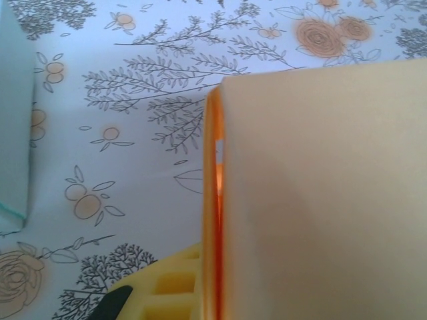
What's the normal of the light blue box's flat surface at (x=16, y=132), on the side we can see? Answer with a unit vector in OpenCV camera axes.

x=0.95, y=-0.11, z=0.29

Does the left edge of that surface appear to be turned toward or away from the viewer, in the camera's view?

Toward

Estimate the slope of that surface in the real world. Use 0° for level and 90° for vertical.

86 degrees

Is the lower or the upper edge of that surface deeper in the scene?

Upper

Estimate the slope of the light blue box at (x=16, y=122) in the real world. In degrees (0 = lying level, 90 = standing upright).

2 degrees

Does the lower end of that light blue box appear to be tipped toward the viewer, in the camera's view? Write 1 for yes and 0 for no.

1

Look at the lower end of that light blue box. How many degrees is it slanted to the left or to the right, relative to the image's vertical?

Left by 3 degrees

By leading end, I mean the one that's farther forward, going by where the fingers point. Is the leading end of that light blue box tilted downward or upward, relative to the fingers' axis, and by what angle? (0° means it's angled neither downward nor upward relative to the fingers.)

Up by 44 degrees

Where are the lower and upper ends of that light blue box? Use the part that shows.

(x=10, y=231) and (x=21, y=6)

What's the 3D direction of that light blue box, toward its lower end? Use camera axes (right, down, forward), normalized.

x=0.21, y=0.92, z=-0.34

